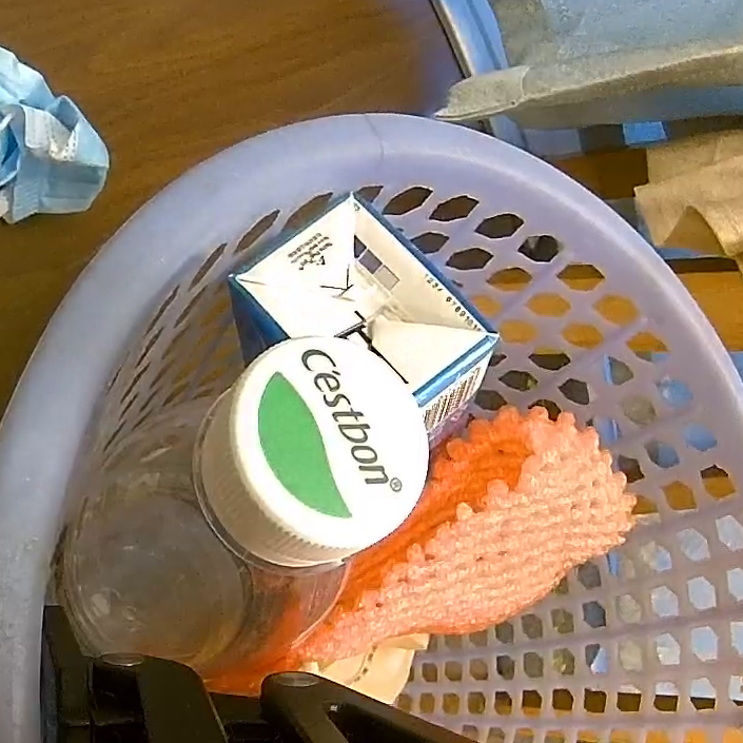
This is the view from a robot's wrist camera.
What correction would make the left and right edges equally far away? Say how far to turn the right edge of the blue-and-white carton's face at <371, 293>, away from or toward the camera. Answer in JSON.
{"turn": "toward", "degrees": 21}

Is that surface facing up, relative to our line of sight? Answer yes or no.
yes

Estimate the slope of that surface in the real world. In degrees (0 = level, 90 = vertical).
44 deg

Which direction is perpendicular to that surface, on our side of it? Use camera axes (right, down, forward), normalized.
x=0.31, y=-0.47, z=-0.83

